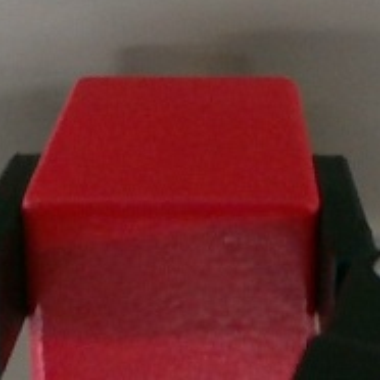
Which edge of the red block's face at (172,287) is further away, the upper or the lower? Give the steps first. Normal (right, down, forward): [-0.04, 0.48, -0.87]
Result: Lower.
